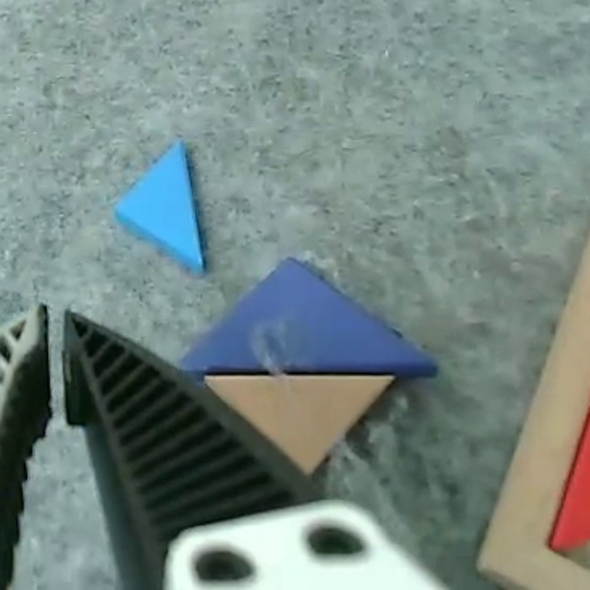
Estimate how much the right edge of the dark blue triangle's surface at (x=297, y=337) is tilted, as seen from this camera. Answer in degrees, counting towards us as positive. 0
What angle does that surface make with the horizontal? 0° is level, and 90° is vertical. 3°
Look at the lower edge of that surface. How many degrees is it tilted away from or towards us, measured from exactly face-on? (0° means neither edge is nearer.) 21° towards
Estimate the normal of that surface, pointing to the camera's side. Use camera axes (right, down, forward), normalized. (0.00, -0.41, -0.91)
